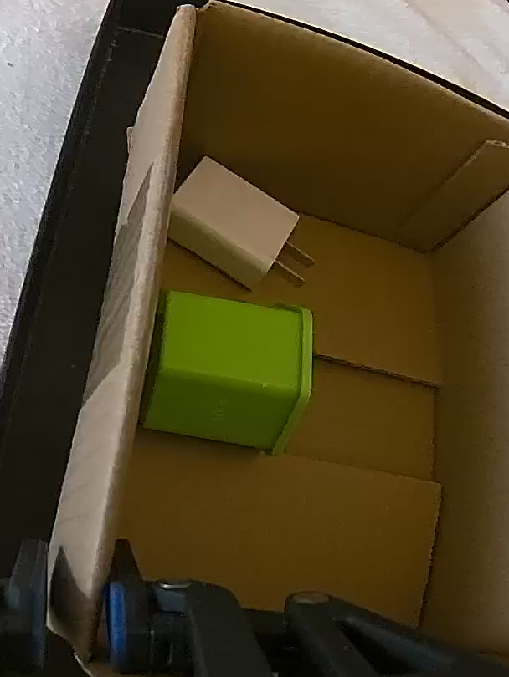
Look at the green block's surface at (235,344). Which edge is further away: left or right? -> right
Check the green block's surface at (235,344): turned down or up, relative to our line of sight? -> up
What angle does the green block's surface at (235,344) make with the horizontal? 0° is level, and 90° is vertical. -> 4°
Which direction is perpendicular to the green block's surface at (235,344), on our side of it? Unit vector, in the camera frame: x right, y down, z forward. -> x=0.30, y=-0.36, z=-0.88
